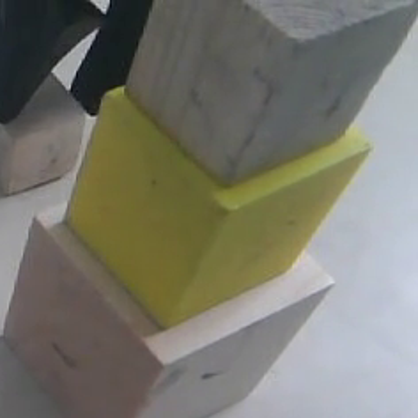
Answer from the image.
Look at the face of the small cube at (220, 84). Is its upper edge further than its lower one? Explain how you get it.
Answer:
Normal (right, down, forward): [-0.67, 0.32, -0.67]
Result: nope
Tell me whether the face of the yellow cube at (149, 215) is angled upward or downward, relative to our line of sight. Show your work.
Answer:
Normal (right, down, forward): [-0.69, 0.31, -0.66]
Result: downward
